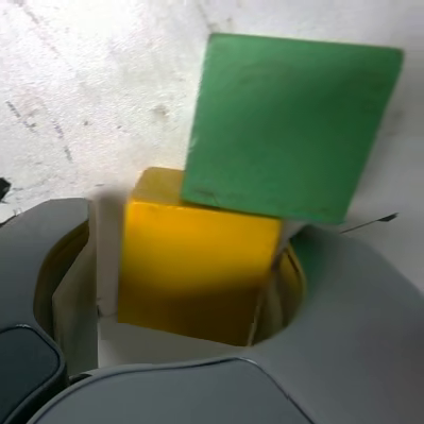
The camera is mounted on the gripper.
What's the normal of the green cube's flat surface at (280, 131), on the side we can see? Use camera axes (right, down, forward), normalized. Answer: [0.02, 0.28, -0.96]
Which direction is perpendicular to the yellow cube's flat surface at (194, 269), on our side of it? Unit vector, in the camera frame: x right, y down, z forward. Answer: [0.00, 0.27, -0.96]
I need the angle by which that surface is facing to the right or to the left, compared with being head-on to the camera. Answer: 3 degrees left
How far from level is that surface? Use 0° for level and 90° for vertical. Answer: 2 degrees
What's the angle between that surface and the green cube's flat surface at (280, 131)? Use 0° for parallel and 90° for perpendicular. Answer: 2 degrees
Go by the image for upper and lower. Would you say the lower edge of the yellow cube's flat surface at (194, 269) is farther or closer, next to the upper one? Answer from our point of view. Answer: Farther
